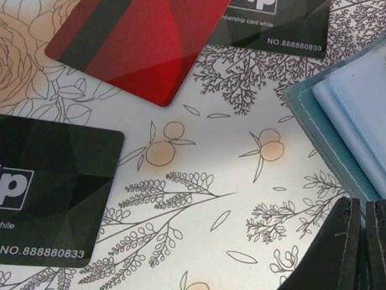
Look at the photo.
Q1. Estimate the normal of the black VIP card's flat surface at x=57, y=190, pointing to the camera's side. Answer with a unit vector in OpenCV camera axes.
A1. (-0.13, -0.04, -0.99)

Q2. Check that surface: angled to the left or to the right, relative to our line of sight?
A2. To the left

